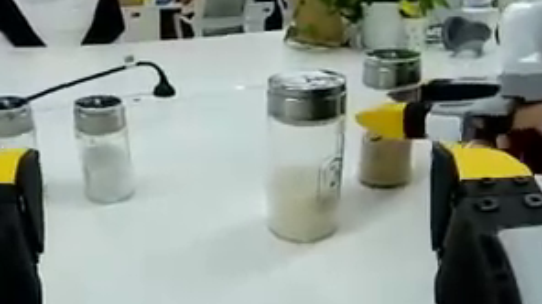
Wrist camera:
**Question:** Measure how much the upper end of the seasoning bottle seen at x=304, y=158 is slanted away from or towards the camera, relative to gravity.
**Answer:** 0 degrees

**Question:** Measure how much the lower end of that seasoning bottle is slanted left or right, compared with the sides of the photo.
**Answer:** left by 3 degrees

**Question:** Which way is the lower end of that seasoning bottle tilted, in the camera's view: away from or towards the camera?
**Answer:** away

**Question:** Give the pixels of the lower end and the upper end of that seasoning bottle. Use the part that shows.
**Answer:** x=299, y=242 and x=307, y=72

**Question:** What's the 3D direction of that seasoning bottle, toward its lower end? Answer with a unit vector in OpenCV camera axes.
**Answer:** (-0.01, 0.91, 0.42)

